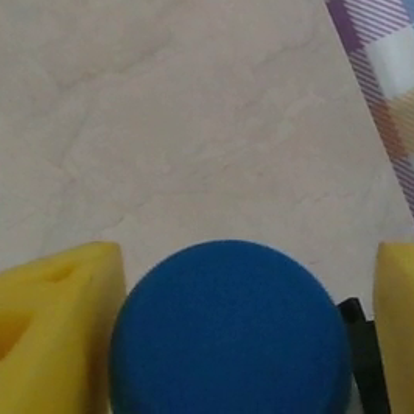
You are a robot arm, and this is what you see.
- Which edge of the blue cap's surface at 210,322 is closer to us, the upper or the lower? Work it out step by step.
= Normal (right, down, forward): [0.06, -0.45, -0.89]
Result: Lower
